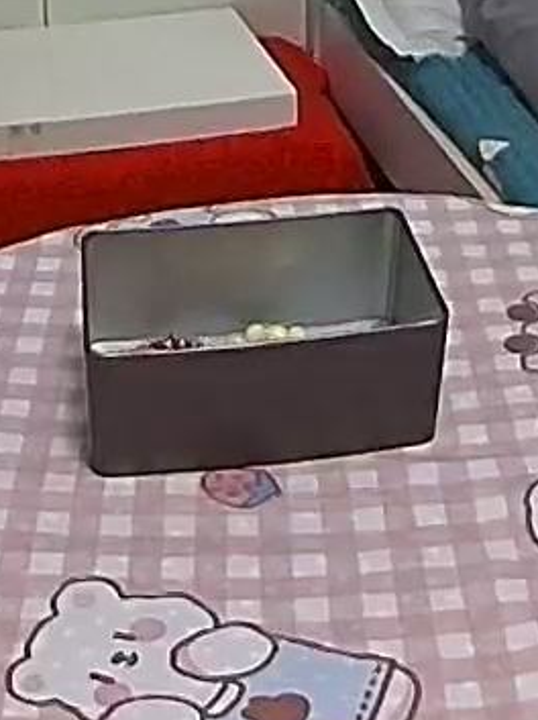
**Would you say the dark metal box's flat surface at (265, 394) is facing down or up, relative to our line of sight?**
down

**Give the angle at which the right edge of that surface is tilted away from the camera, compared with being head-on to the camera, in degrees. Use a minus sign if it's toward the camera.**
11

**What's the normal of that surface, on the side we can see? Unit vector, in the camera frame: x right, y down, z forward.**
(0.16, 0.61, -0.78)

